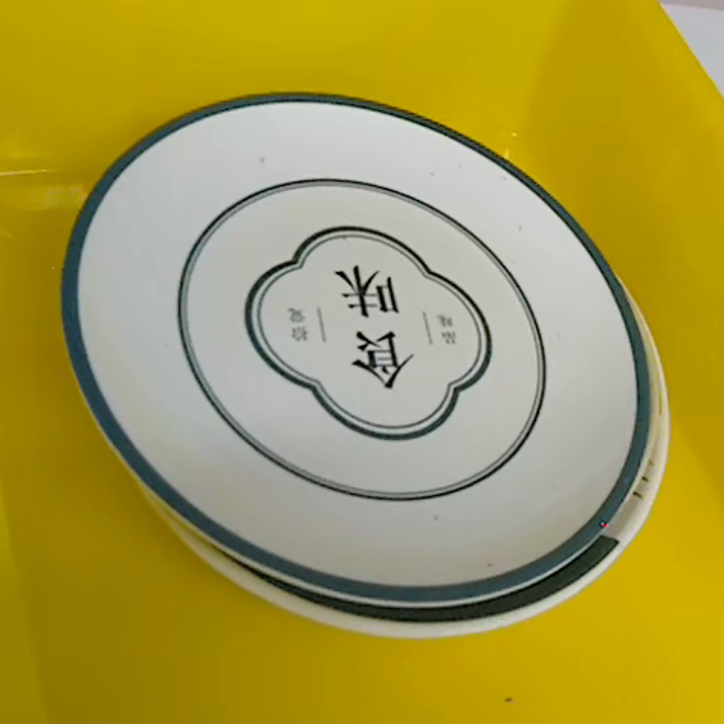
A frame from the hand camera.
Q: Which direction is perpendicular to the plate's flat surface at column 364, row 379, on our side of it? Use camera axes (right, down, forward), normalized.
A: (0.26, -0.58, -0.77)
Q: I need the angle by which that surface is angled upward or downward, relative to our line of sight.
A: 36 deg upward
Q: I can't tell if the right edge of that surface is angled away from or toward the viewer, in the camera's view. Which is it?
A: Away from the viewer
